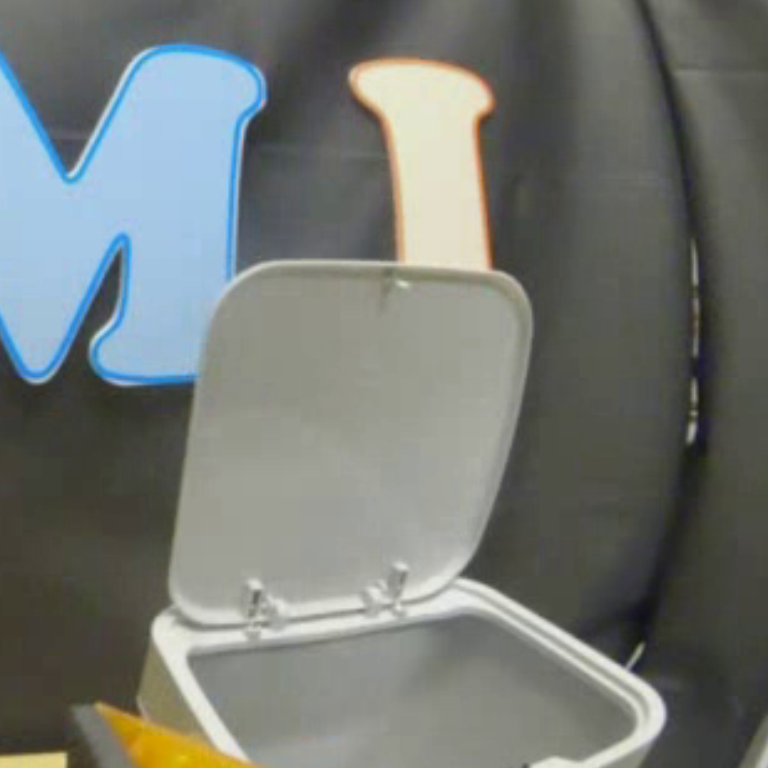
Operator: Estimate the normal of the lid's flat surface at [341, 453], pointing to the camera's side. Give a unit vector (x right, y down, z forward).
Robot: [0.60, 0.21, -0.77]
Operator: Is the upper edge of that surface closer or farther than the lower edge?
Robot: closer
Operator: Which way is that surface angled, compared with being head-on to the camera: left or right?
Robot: right
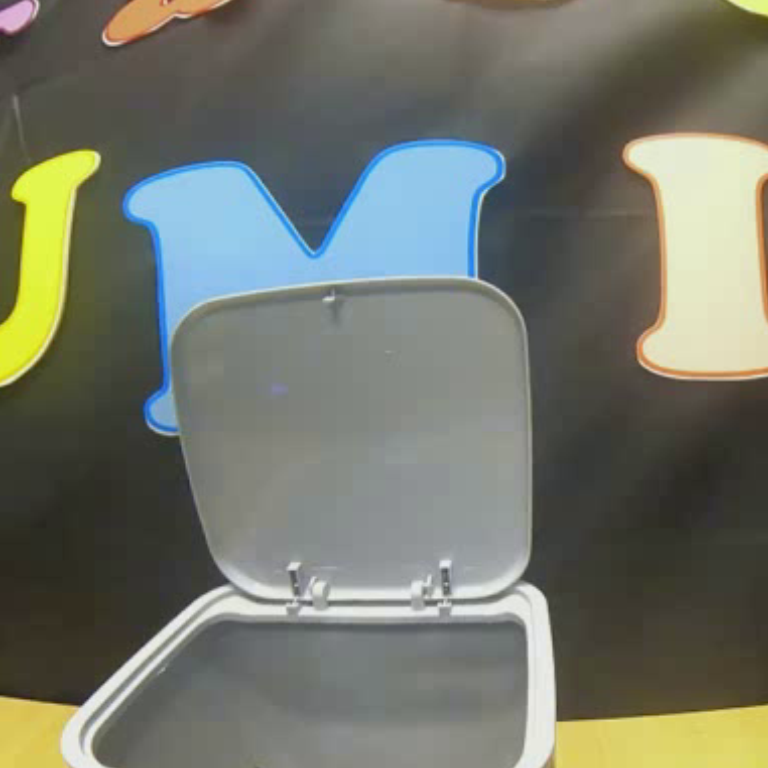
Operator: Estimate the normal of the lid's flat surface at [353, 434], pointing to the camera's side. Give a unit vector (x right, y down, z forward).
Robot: [-0.13, 0.15, -0.98]
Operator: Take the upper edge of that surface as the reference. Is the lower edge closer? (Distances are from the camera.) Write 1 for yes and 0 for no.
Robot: 0
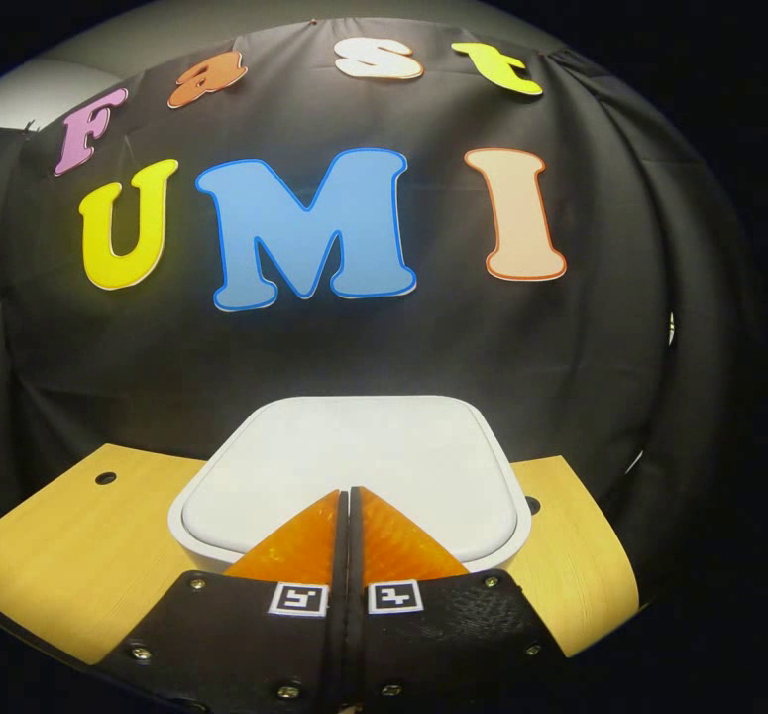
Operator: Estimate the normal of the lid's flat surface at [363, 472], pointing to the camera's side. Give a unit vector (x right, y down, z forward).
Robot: [-0.01, -0.96, -0.28]
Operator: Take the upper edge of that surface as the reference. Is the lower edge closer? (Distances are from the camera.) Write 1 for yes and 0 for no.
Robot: 1
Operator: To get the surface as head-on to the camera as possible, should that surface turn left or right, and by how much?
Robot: turn it 2 degrees right
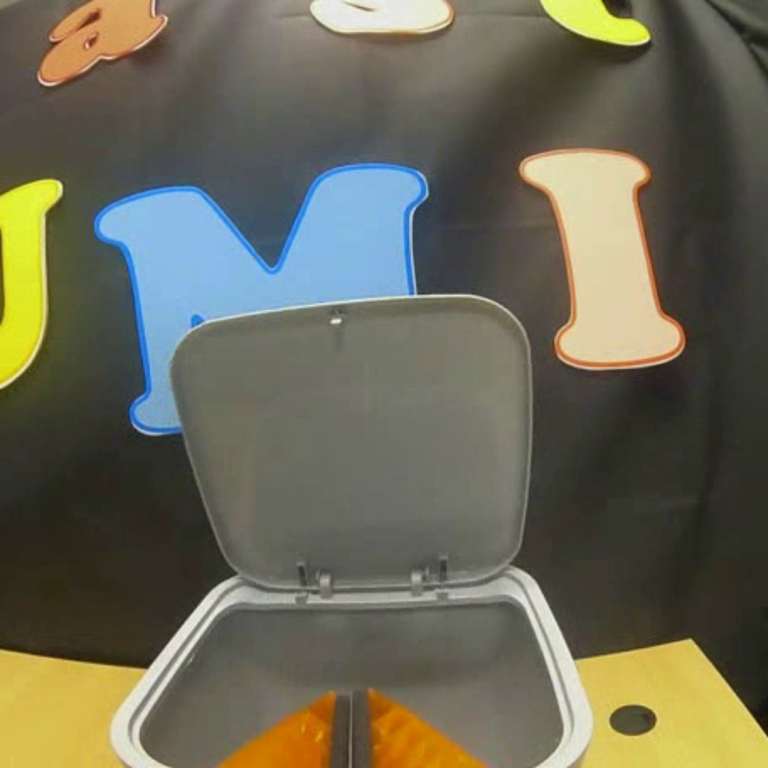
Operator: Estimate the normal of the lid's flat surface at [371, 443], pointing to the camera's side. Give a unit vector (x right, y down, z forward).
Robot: [0.03, 0.17, -0.99]
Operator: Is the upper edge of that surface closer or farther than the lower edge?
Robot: closer
